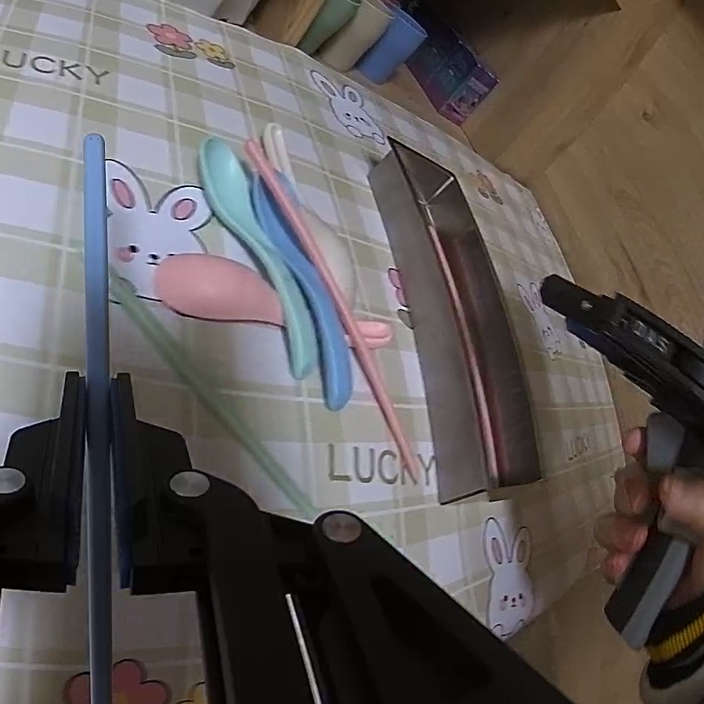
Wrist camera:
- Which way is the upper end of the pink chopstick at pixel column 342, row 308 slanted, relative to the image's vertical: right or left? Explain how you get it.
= Ends: upper column 248, row 140; lower column 416, row 483
Result: left
